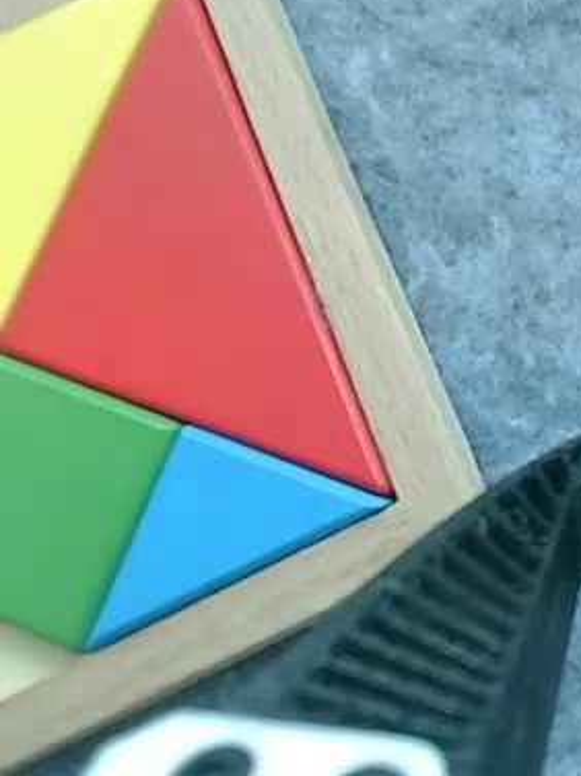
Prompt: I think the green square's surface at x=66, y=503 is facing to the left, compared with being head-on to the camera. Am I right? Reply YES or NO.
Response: YES

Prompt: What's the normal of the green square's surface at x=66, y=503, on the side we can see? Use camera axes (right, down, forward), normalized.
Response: [-0.43, -0.11, -0.90]

